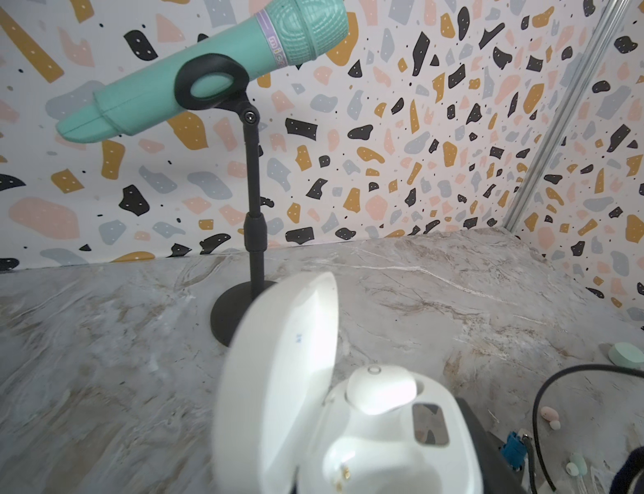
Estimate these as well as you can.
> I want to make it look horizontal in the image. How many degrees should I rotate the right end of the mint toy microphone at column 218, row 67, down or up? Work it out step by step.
Ends: right column 345, row 10; left column 63, row 137
Result: Turn it down by 24 degrees.
